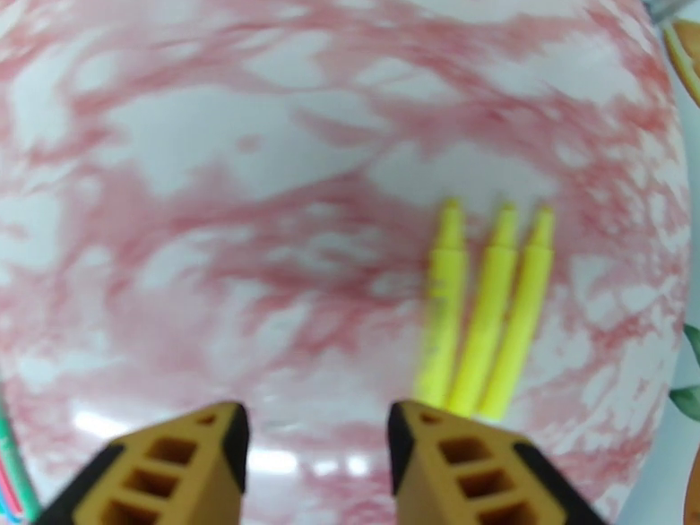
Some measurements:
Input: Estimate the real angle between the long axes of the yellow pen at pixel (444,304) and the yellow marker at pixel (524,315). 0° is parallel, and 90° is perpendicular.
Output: 11°
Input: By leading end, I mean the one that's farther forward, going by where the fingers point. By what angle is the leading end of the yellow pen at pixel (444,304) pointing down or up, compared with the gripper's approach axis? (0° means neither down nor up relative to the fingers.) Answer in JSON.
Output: {"direction": "up", "degrees": 57}
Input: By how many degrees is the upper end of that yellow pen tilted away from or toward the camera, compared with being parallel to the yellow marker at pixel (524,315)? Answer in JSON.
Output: {"direction": "toward", "degrees": 5}
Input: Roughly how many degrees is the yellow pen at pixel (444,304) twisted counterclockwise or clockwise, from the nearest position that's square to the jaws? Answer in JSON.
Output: {"direction": "clockwise", "degrees": 8}
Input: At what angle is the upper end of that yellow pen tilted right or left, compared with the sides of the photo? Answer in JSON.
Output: {"direction": "right", "degrees": 6}
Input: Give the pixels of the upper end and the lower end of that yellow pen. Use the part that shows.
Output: (452,200) and (429,406)
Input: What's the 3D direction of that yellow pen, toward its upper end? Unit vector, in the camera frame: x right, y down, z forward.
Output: [0.10, -0.99, 0.04]
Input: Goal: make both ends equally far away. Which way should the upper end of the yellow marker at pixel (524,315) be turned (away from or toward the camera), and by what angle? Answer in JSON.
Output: {"turn": "toward", "degrees": 4}
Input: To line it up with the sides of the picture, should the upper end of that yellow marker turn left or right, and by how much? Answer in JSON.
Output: {"turn": "left", "degrees": 15}
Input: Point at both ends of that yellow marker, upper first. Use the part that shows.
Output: (546,207) and (490,418)
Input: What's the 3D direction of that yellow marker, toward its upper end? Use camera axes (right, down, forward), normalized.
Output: [0.29, -0.95, 0.07]
